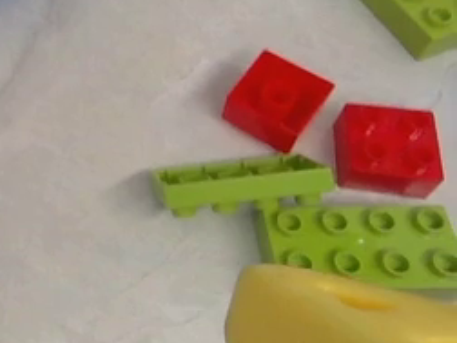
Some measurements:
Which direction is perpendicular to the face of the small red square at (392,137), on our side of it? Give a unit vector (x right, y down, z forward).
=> [0.11, -0.41, -0.91]
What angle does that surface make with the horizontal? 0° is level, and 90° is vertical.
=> 3 deg
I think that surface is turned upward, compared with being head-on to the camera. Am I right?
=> yep
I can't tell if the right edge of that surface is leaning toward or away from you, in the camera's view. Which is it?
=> away
